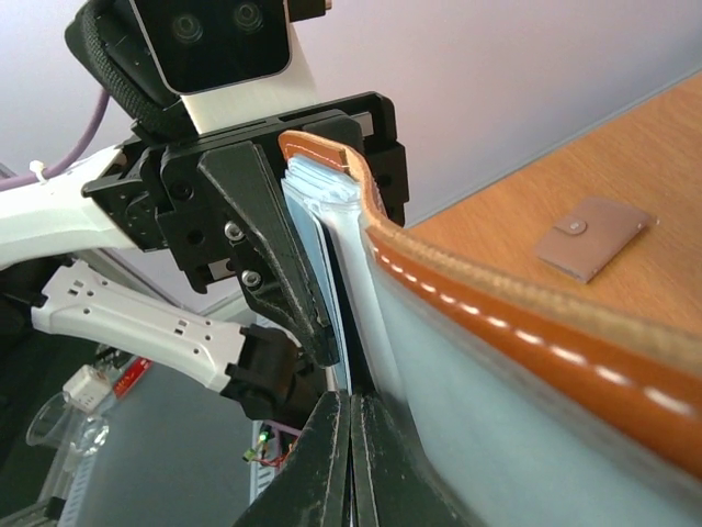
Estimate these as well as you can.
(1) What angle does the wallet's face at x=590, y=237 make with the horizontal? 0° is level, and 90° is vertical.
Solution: 1 degree
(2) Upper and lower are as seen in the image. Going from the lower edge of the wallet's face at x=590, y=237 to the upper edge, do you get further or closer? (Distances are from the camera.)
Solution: Further
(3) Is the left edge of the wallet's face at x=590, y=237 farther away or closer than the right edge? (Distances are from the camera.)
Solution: Farther away
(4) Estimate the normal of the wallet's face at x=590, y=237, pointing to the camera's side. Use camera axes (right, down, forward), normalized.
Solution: [-0.48, -0.61, -0.63]
